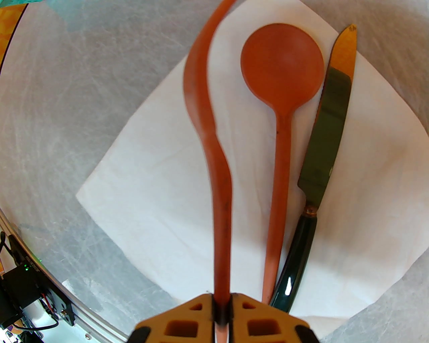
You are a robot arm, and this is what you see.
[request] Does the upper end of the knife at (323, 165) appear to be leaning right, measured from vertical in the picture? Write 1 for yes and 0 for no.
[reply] 1
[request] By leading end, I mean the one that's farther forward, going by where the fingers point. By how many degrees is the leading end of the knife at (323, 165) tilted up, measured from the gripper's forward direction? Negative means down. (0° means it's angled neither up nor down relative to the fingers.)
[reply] 75
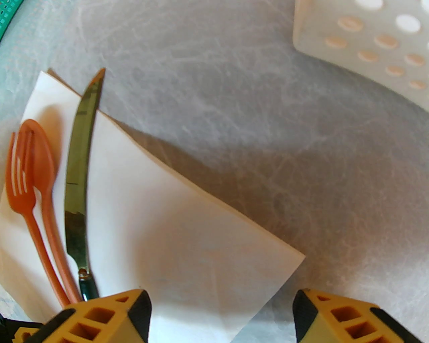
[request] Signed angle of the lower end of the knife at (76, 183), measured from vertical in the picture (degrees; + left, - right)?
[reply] 3
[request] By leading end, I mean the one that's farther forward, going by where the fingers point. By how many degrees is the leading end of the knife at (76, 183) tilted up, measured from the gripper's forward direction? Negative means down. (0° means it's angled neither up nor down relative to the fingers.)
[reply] 66
